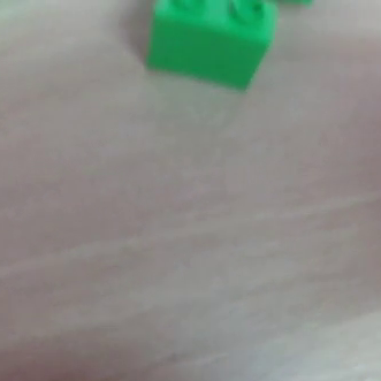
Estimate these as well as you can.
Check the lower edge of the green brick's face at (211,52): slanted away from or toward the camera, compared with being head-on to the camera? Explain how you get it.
Normal (right, down, forward): [-0.18, 0.92, -0.34]
Result: Away.
